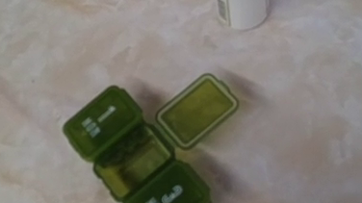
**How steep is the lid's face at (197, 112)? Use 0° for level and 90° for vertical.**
2 degrees

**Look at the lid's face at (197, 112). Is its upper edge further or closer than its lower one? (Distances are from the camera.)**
further

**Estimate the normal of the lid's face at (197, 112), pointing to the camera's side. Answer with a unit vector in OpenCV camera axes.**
(-0.19, -0.43, -0.88)

